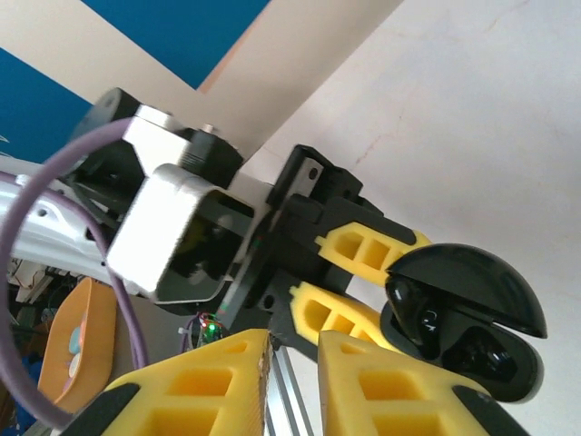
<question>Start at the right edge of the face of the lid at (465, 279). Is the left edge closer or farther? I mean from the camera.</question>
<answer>Farther.</answer>
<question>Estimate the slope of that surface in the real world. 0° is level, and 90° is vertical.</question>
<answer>12 degrees.</answer>
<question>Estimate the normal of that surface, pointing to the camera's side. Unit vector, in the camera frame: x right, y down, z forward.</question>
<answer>(-0.56, -0.28, -0.78)</answer>
